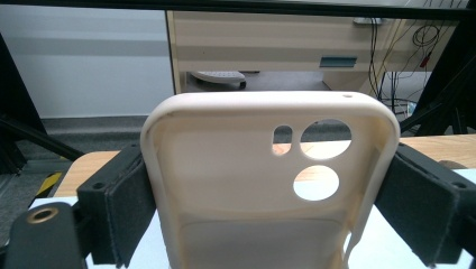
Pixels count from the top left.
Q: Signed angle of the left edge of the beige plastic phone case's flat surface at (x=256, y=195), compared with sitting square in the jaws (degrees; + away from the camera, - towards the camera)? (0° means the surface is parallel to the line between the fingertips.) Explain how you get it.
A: Normal (right, down, forward): [0.06, 0.41, -0.91]
Line between the fingertips: [1.00, 0.01, 0.00]
Result: -4
